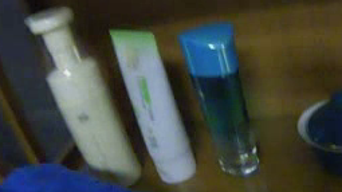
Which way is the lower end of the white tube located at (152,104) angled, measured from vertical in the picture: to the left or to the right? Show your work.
Ends: lower (181,181); upper (128,25)
Result: right
